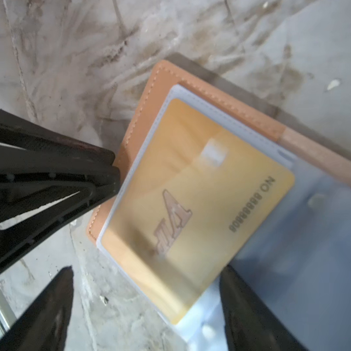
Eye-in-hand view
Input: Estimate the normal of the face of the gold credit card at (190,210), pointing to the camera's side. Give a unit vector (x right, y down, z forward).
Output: x=-0.40, y=0.16, z=-0.90
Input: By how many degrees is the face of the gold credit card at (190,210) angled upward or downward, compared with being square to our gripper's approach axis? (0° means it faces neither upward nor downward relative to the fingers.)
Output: 21° upward
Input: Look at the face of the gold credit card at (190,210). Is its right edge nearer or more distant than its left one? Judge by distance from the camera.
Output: Nearer
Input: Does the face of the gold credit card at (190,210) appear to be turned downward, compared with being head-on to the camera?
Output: Yes
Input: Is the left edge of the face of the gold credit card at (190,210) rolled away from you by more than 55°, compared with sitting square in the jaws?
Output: No
